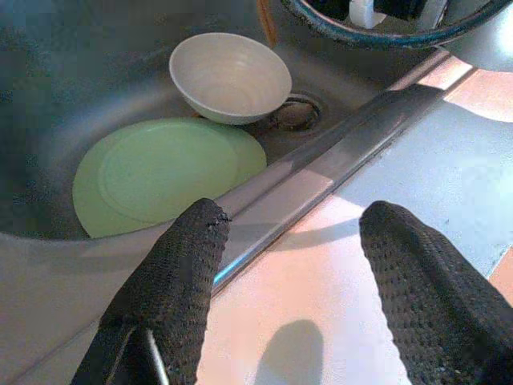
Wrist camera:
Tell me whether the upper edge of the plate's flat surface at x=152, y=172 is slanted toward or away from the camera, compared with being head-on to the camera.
Away
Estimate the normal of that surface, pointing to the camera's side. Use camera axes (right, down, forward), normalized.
x=0.00, y=-0.59, z=-0.81
